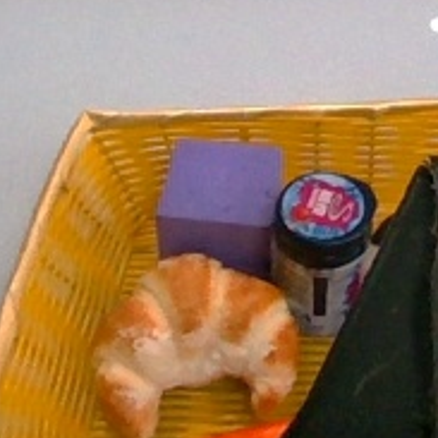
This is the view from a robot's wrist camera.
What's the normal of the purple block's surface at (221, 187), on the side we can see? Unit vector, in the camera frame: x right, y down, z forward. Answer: x=-0.07, y=-0.67, z=-0.74
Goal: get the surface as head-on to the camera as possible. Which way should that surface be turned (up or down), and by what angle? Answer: Turn it down by 44 degrees
